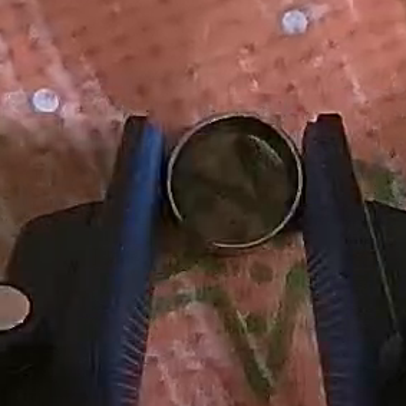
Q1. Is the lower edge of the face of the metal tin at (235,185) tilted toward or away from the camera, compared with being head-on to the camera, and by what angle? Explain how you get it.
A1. Normal (right, down, forward): x=-0.01, y=-0.12, z=-0.99
Result: 8 deg toward.

